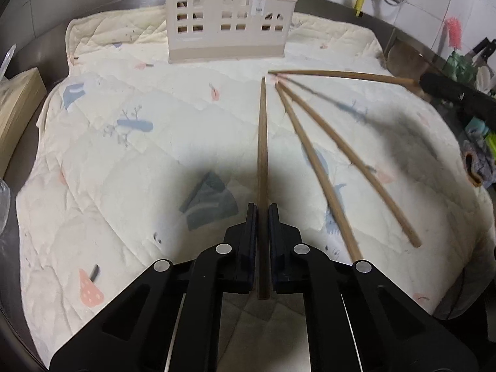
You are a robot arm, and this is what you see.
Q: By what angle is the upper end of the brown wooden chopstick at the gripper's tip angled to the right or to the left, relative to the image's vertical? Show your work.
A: Ends: upper <262, 77>; lower <263, 299>
Result: 0 degrees
